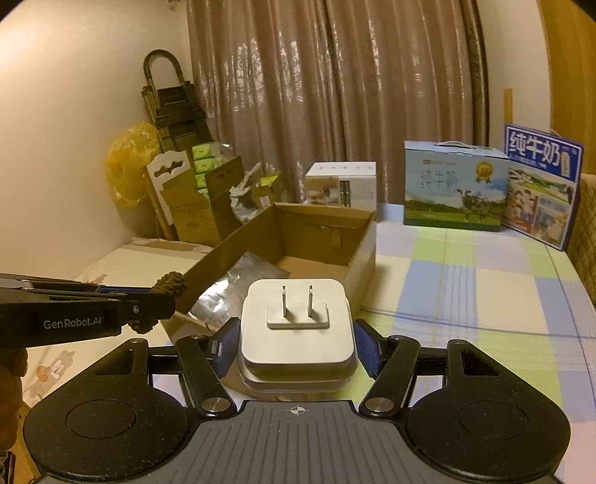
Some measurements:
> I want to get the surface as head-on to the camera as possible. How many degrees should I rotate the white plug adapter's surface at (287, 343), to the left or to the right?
Turn it 3° to the right
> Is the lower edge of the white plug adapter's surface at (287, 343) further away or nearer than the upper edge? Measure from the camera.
Nearer
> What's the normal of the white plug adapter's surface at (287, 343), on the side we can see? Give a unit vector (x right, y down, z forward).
(-0.02, -0.83, -0.55)
